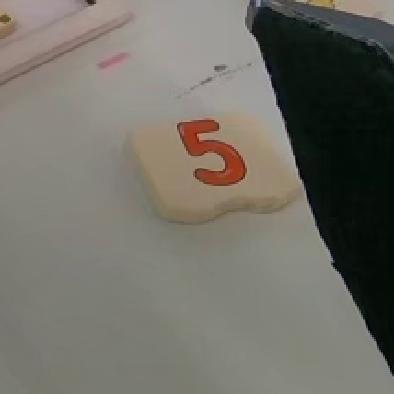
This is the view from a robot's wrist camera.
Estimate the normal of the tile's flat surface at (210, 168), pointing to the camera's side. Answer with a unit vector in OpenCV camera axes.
x=0.26, y=-0.65, z=-0.72
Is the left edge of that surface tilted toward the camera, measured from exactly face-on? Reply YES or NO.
YES
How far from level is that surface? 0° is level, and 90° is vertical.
2 deg
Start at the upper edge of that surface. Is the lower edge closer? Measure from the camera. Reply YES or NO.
YES
